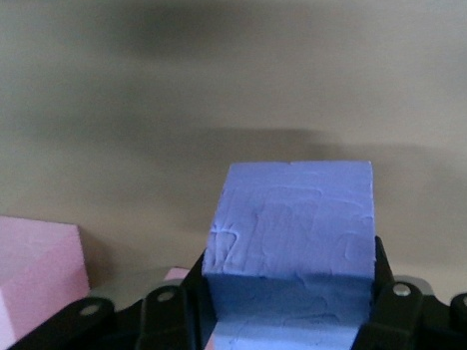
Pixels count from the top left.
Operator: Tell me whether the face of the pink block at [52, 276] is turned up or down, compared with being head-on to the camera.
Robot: down
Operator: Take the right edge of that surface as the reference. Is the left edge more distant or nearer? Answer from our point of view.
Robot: nearer
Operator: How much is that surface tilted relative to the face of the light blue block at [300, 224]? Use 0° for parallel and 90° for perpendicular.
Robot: 86 degrees
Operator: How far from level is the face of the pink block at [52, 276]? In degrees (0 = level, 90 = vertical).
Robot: 90 degrees
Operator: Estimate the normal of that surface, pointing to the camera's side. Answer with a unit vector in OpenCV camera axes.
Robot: x=0.95, y=0.13, z=-0.28
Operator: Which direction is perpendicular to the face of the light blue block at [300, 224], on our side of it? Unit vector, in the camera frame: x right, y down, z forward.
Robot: x=-0.17, y=-0.72, z=-0.67
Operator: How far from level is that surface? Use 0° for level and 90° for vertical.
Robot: 74 degrees
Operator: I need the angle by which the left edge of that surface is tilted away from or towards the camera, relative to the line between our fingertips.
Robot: 1 degree away
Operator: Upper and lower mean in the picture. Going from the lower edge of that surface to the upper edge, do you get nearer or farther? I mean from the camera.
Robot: farther
